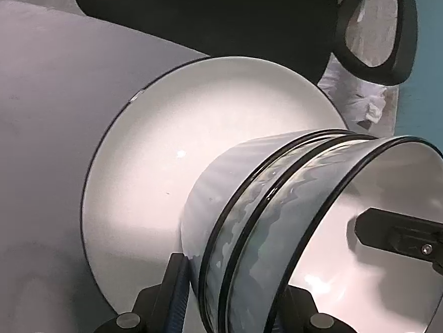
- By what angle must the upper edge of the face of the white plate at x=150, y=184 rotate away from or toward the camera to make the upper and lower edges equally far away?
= turn it away from the camera by 7°
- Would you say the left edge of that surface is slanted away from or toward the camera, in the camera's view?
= toward the camera
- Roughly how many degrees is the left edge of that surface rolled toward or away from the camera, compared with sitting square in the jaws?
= toward the camera by 26°
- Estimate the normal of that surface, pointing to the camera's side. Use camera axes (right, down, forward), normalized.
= (0.44, 0.06, -0.89)
